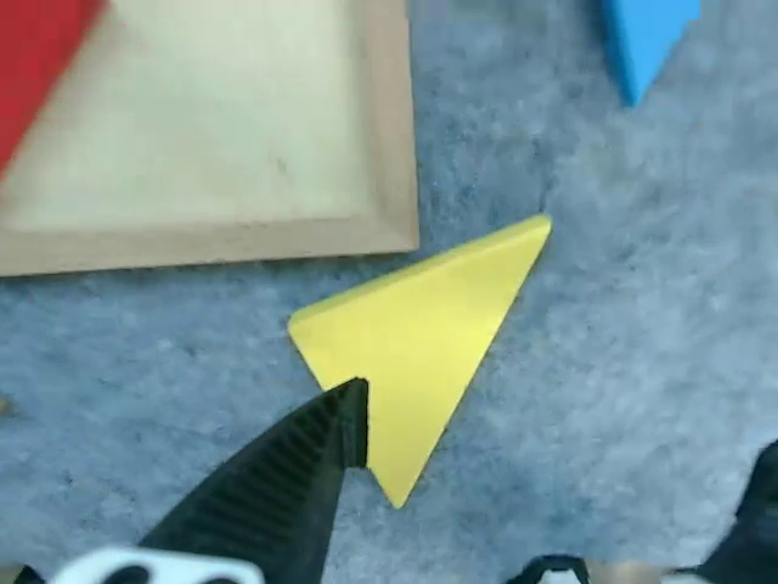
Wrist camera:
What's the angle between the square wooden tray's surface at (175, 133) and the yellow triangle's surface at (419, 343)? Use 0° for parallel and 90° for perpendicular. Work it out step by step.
Normal (right, down, forward): [-0.03, 0.38, -0.92]
Other normal: [-0.02, 0.40, -0.92]
Result: 1 deg.
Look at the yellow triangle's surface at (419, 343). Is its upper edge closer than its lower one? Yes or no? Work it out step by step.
Normal (right, down, forward): [-0.02, 0.40, -0.92]
Result: Yes.
